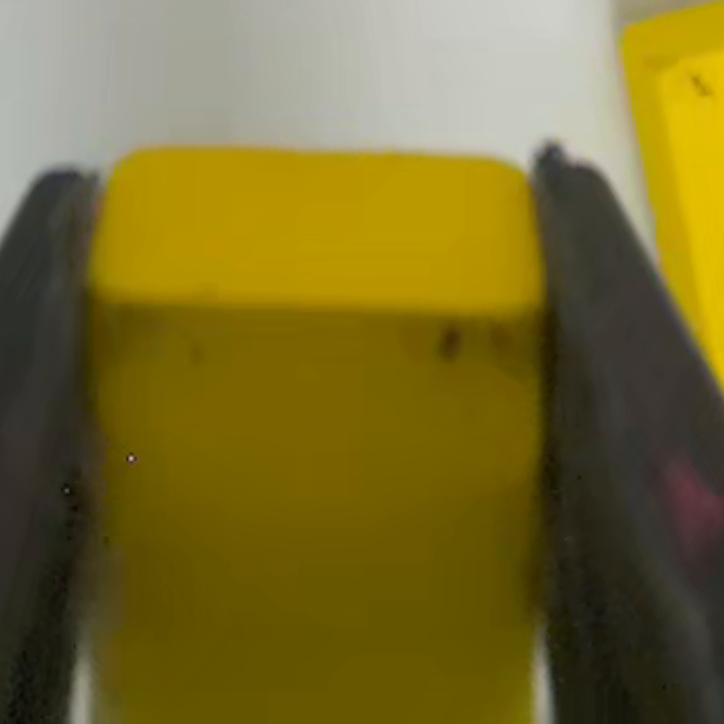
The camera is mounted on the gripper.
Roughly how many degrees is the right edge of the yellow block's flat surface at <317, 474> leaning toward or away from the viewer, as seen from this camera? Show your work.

Normal (right, down, forward): x=0.00, y=0.62, z=-0.78
Result: Toward the viewer by 2°

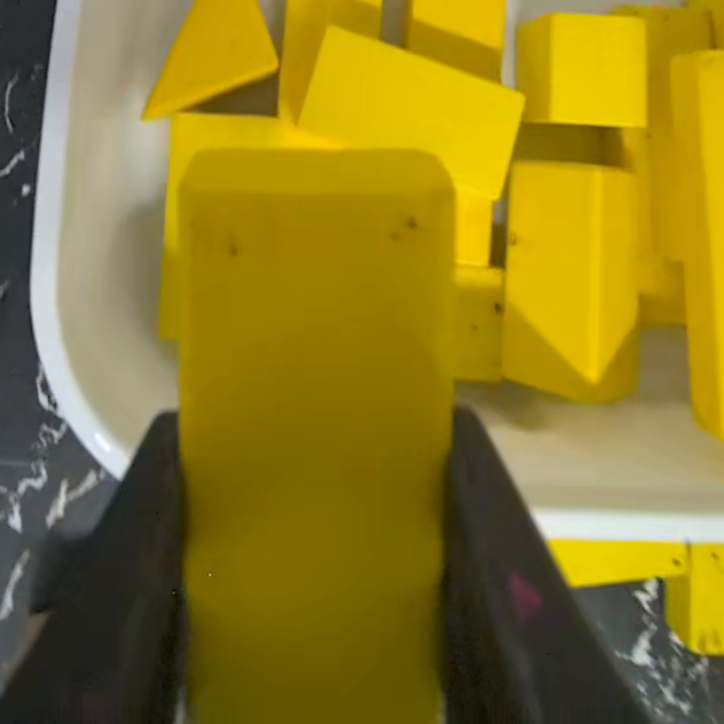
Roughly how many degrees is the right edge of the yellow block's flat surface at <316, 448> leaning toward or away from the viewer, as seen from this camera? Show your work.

Normal (right, down, forward): x=0.12, y=0.40, z=-0.91
Result: Away from the viewer by 5°

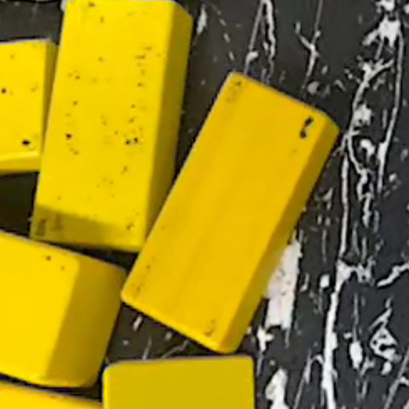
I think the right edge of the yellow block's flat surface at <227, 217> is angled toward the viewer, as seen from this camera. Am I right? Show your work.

Normal (right, down, forward): x=-0.35, y=-0.17, z=-0.92
Result: Yes

